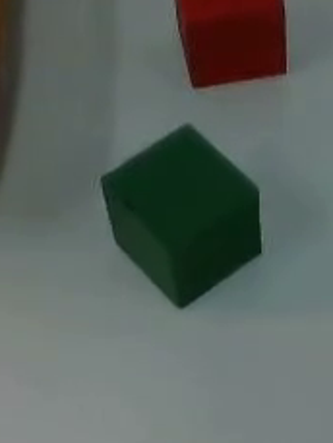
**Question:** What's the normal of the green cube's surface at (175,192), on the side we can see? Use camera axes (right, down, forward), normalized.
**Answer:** x=-0.08, y=-0.58, z=-0.81

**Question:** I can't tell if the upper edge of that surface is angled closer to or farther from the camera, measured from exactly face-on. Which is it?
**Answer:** farther from the camera

